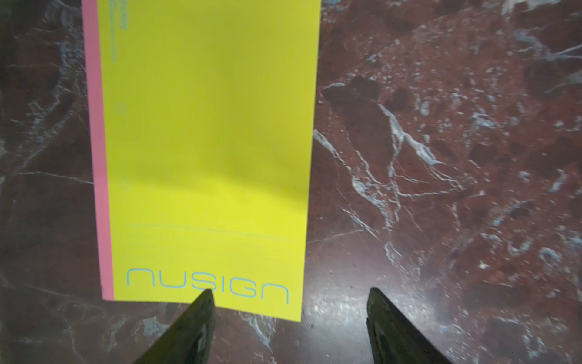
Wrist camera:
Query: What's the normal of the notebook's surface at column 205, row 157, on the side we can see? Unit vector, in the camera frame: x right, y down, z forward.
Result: [-0.01, 0.13, -0.99]
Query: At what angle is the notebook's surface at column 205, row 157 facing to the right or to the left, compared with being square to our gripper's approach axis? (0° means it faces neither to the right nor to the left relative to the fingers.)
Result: 0 deg
